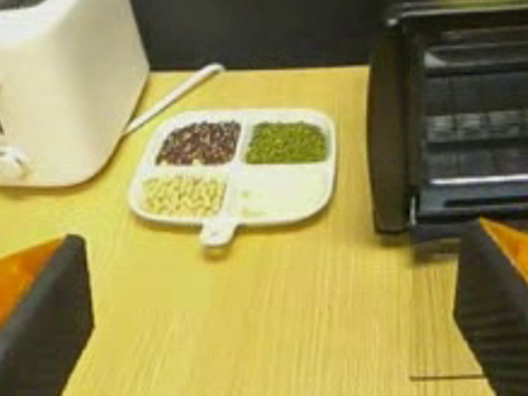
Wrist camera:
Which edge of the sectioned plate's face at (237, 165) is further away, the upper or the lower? Upper.
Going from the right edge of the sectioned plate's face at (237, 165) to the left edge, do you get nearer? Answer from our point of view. No.
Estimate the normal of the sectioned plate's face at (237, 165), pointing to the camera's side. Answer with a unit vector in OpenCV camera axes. (-0.12, -0.70, -0.70)
